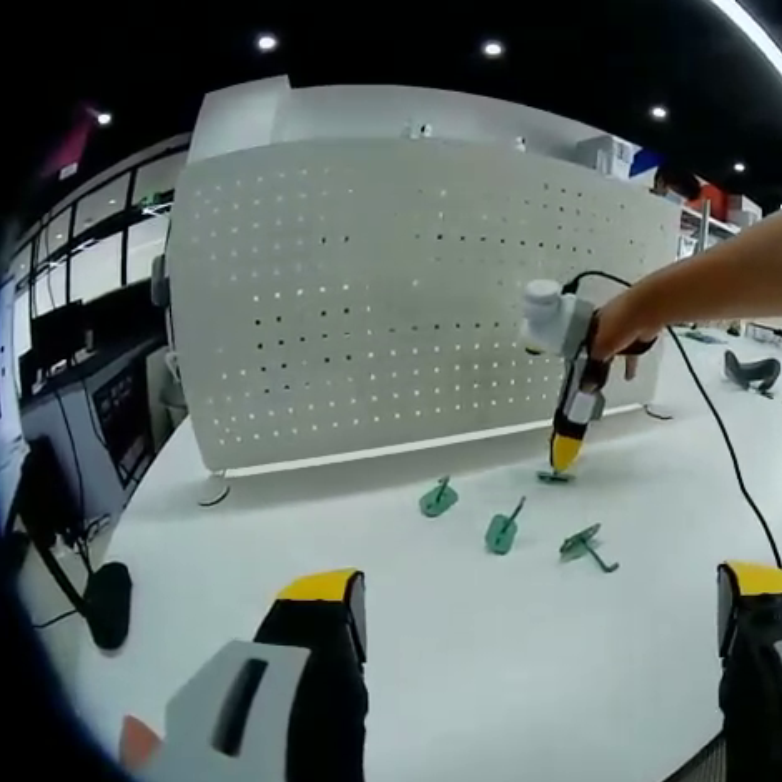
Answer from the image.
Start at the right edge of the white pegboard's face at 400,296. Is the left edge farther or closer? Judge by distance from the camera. closer
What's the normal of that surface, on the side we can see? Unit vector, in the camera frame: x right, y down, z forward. [0.14, 0.34, -0.93]
